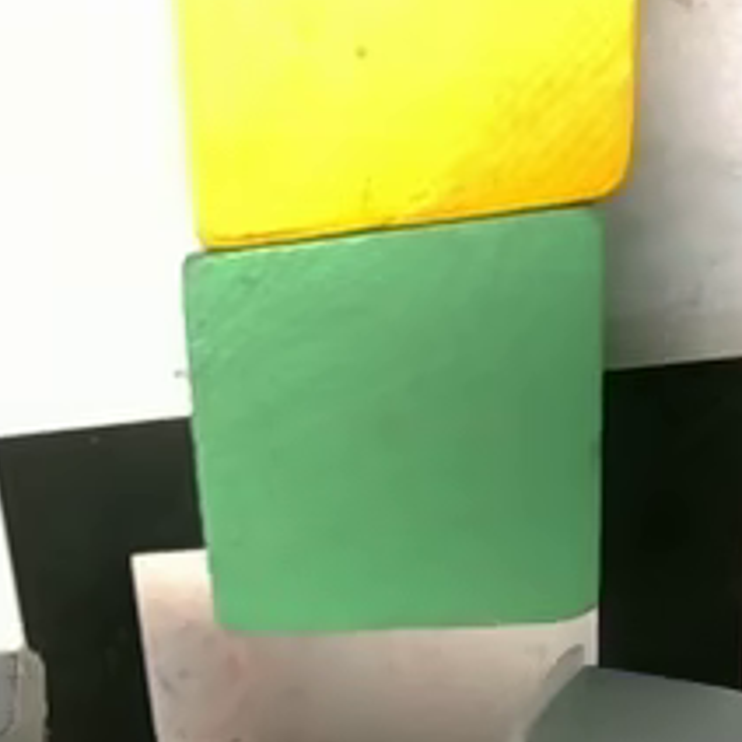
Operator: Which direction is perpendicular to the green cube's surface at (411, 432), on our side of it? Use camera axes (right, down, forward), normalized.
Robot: [-0.06, 0.15, -0.99]
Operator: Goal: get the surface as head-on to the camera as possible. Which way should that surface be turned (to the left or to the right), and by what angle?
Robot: Turn it to the right by 2 degrees
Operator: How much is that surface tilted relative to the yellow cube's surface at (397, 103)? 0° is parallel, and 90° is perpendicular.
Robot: 3 degrees
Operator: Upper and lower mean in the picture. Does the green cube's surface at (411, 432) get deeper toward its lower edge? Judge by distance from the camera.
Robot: Yes
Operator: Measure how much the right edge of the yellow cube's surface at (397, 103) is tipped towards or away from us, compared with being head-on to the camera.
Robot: Towards us by 1 degree
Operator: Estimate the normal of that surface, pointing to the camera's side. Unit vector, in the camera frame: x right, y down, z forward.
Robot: [-0.02, 0.19, -0.98]
